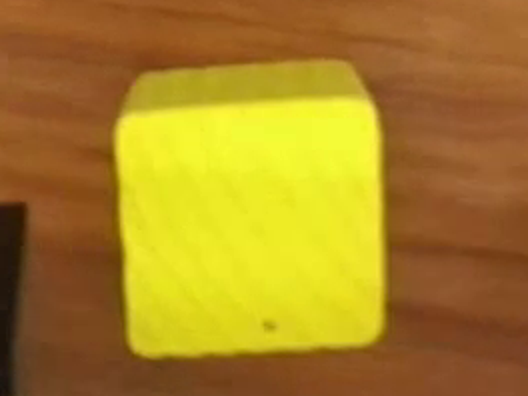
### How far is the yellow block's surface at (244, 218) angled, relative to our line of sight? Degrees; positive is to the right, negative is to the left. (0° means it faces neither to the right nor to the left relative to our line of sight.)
0

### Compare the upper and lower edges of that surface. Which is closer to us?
upper

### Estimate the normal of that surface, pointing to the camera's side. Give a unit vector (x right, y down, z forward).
[0.01, 0.28, -0.96]

